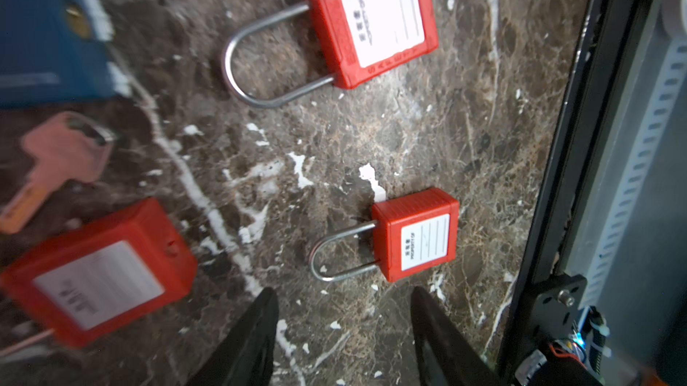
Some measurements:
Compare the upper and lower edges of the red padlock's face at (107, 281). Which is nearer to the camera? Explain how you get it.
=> Normal (right, down, forward): [0.31, 0.42, -0.85]
Result: the upper edge
